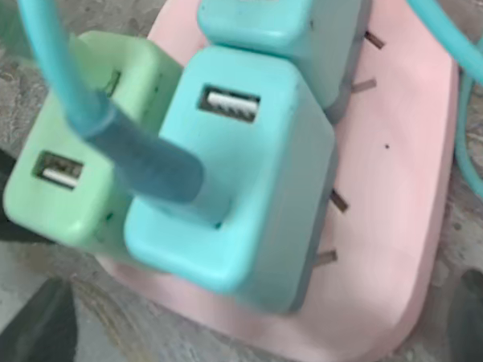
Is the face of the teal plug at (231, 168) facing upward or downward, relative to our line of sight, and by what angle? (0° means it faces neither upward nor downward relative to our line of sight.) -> 15 deg up.
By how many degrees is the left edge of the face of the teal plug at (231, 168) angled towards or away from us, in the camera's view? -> 17 deg away.
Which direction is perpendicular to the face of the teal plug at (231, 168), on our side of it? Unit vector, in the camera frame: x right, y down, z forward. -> [-0.27, -0.24, -0.93]
